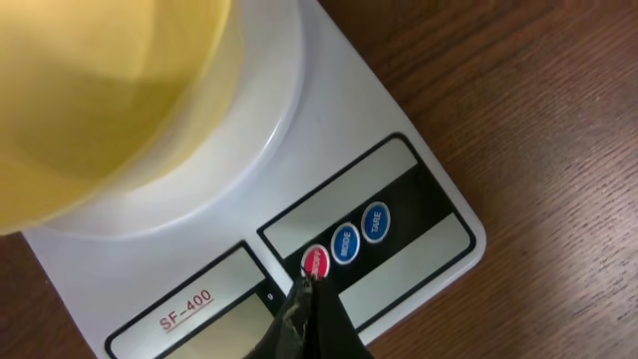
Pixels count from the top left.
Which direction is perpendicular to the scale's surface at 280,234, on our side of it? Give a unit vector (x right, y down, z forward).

[0.00, -0.03, -1.00]

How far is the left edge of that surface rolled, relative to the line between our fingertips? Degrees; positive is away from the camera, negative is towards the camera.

0

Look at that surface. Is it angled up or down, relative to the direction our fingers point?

Up

